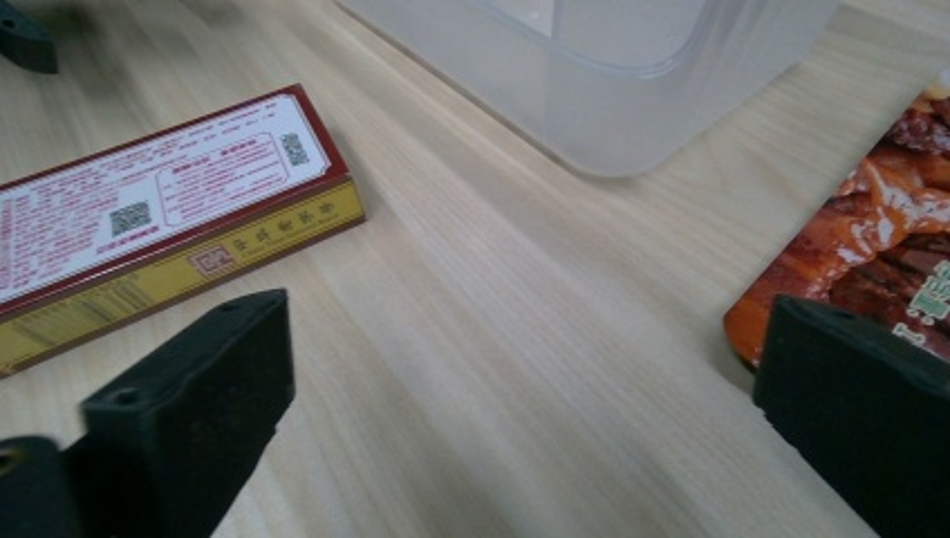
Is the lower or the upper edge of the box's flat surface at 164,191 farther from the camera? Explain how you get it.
Normal (right, down, forward): x=-0.08, y=-0.56, z=-0.83
Result: the upper edge
